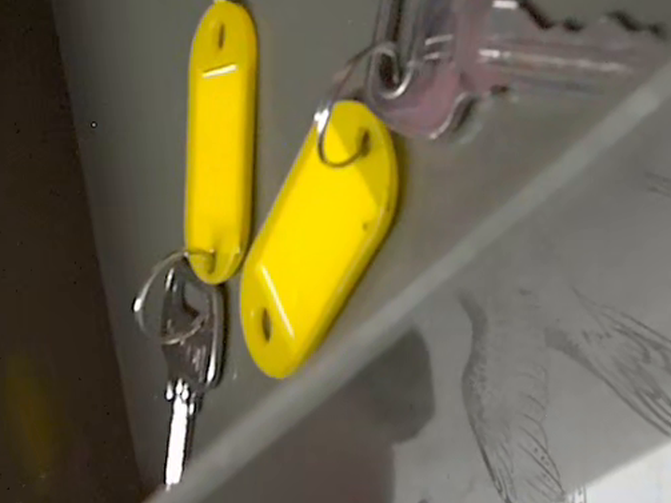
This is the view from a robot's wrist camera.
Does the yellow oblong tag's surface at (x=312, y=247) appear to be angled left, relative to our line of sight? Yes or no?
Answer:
yes
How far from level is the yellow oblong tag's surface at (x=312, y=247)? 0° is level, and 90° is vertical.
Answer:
7°
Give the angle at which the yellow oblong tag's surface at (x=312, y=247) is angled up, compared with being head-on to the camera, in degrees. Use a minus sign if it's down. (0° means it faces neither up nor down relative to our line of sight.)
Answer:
-8
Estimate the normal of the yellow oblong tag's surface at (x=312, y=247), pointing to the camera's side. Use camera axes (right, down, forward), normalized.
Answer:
(-0.81, 0.08, -0.59)
